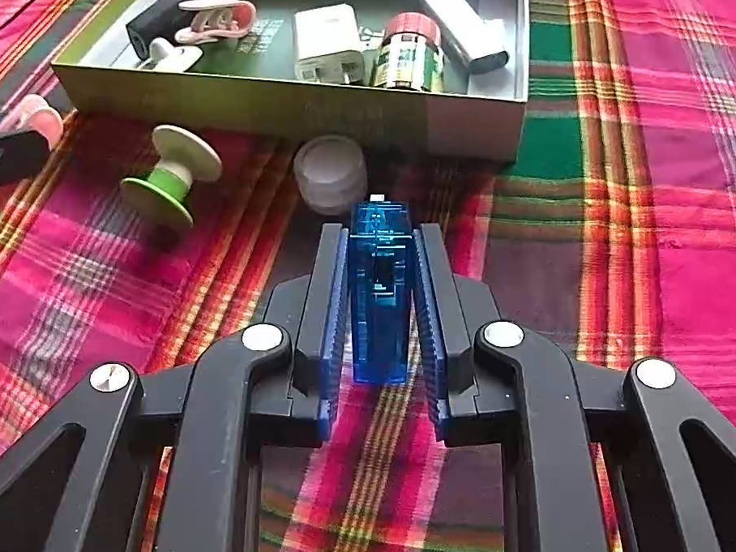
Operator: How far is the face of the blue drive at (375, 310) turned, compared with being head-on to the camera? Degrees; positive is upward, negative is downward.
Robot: -25
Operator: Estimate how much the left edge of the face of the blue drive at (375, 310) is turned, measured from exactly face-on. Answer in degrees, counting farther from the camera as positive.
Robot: 2
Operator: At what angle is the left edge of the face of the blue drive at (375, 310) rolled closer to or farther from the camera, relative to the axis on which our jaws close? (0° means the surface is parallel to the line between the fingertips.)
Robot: farther by 2°
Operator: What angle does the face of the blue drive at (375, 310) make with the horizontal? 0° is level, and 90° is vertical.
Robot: 48°
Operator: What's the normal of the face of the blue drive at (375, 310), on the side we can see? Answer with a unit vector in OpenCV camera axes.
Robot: (-0.05, 0.36, -0.93)
